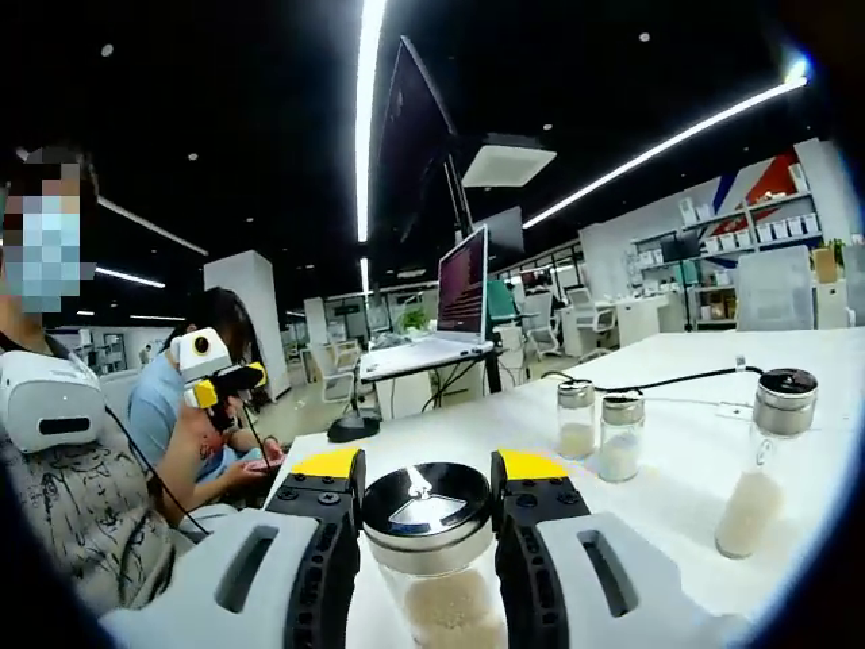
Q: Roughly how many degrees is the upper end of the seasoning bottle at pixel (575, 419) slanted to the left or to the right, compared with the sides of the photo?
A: Left by 1 degree.
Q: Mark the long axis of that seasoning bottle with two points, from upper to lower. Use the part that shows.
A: (574, 381) and (575, 458)
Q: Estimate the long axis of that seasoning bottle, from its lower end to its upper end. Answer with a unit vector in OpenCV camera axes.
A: (-0.17, -0.98, -0.04)
